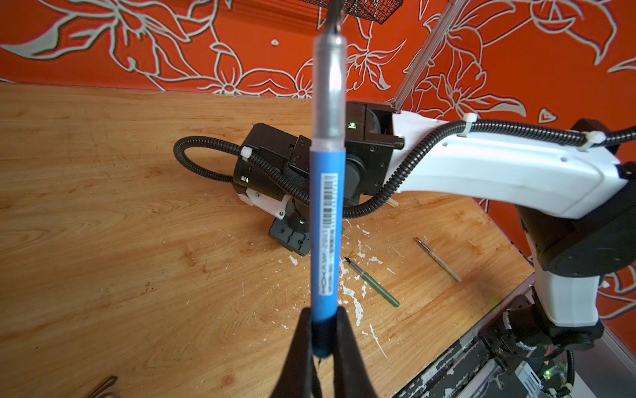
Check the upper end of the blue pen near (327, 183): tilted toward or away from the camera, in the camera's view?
toward
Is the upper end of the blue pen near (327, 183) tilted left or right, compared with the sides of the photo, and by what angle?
right by 1 degree
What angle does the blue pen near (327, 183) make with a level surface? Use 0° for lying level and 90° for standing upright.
51 degrees
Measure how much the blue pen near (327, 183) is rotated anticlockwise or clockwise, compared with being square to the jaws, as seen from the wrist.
clockwise by 1 degree
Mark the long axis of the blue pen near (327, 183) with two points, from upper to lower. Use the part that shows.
(331, 0) and (323, 357)
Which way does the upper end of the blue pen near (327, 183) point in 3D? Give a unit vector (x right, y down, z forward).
[0.01, -0.96, -0.28]
